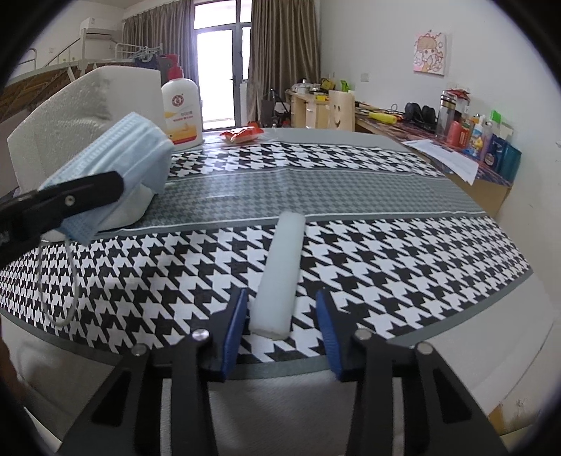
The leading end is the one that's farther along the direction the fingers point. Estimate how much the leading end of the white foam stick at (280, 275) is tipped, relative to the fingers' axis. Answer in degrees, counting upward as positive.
27
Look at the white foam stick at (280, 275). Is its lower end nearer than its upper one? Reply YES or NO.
YES
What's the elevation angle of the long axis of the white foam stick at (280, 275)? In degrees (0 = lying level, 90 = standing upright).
0 degrees.
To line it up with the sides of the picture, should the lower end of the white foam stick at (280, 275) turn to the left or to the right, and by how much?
Turn it 11 degrees right.
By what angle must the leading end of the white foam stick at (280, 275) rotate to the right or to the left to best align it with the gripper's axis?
Turn it 9 degrees left.
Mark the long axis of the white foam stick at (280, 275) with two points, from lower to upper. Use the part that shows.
(267, 338) and (292, 212)
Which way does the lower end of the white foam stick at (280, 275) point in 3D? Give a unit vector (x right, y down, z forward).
(-0.15, 0.61, -0.78)
